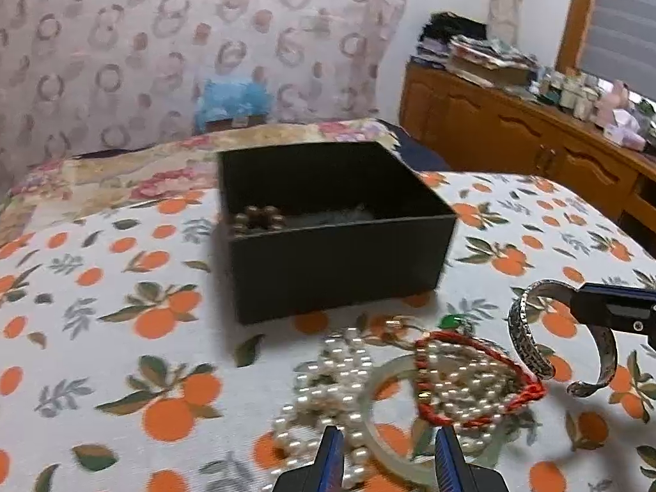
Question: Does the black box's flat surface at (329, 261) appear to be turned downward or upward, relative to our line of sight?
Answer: down

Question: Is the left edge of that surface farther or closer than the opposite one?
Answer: closer

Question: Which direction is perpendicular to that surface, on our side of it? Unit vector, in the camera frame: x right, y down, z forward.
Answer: (0.29, 0.55, -0.78)

